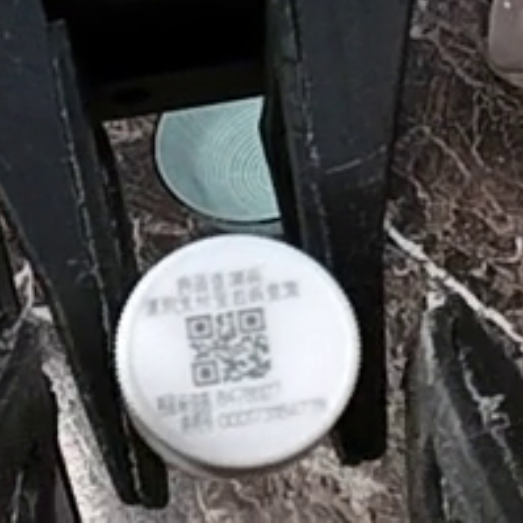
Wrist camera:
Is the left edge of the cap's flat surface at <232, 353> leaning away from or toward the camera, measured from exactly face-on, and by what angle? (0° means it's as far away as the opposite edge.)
0 deg

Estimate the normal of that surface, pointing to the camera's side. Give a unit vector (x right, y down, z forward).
(0.02, -0.16, -0.99)

